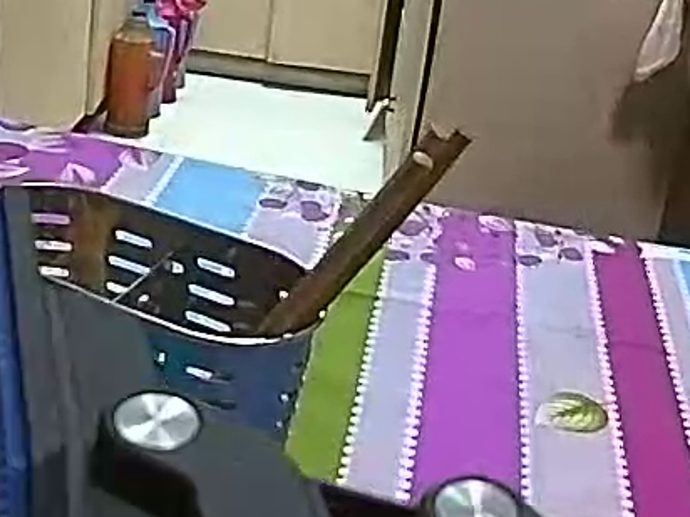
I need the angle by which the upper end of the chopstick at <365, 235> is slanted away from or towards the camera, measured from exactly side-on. 25 degrees towards
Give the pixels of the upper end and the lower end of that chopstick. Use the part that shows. <457, 128> and <269, 339>
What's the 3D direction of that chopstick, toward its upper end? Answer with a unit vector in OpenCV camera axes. (0.60, -0.66, -0.45)
